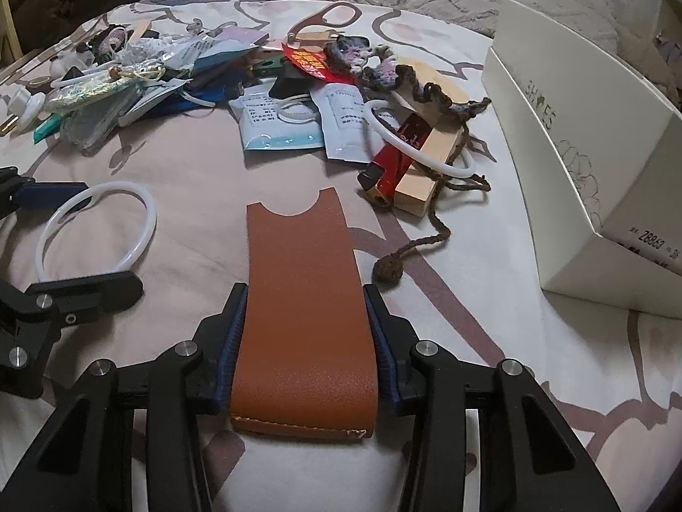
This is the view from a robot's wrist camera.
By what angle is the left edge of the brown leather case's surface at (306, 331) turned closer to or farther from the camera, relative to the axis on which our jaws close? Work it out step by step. Normal (right, down, forward): x=0.07, y=-0.73, z=-0.68
Line between the fingertips: x=0.99, y=-0.01, z=0.12
Result: farther by 1 deg
